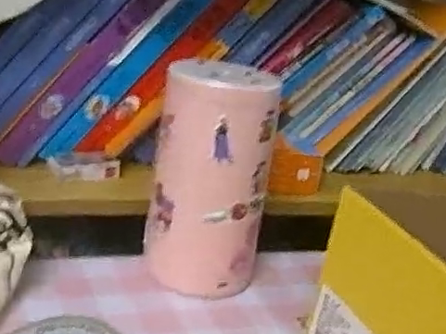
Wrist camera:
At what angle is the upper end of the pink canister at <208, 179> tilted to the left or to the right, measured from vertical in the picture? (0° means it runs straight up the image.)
Right by 9 degrees.
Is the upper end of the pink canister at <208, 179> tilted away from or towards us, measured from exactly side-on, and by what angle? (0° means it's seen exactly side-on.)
Towards by 20 degrees.
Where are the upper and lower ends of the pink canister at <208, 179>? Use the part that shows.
<225, 63> and <190, 295>
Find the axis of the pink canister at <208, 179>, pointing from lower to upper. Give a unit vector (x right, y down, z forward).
x=0.15, y=-0.94, z=-0.32
